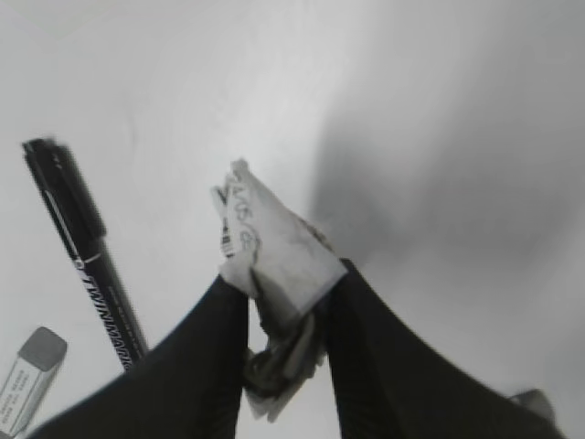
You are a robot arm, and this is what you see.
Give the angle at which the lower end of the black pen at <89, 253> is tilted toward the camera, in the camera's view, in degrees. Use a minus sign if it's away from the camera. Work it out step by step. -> Ends: lower <136, 364>; upper <40, 137>
Axis, upper to lower (right, down, forward): x=0.26, y=0.92, z=0.30
Result: -14
